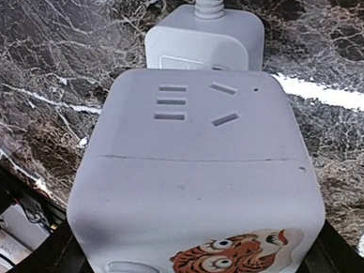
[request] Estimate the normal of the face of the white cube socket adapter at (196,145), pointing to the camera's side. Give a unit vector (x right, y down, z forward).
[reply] [-0.01, -0.72, -0.69]
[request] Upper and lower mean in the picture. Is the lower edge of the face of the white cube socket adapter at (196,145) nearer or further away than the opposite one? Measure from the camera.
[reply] nearer
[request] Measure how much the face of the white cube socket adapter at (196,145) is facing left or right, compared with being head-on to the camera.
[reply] 2° right
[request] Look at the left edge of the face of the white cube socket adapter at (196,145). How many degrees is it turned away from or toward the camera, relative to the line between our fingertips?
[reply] 2° toward the camera
